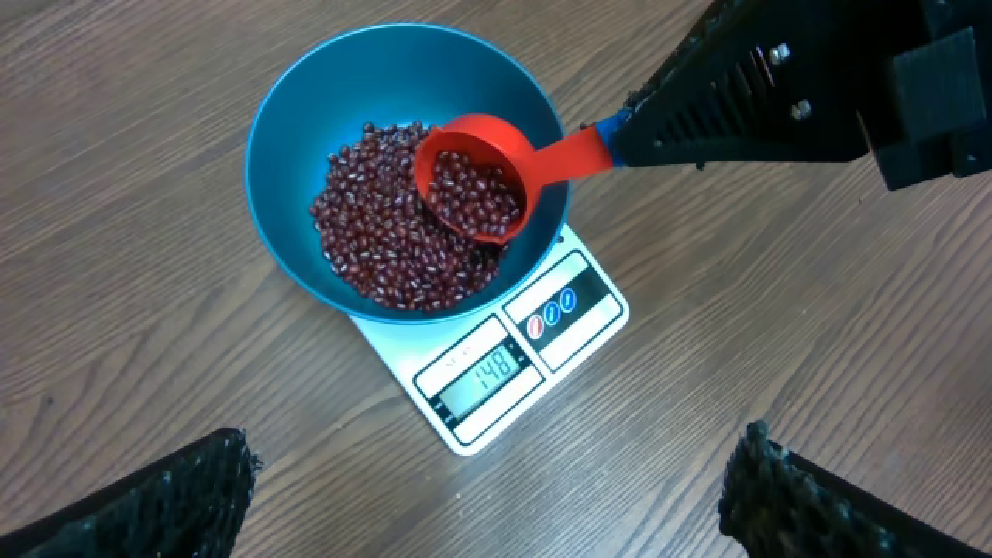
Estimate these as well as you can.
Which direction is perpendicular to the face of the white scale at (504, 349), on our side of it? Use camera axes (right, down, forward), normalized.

(0.19, -0.13, -0.97)

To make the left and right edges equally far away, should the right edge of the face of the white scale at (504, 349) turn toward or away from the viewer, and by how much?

Turn it toward the viewer by 12°.

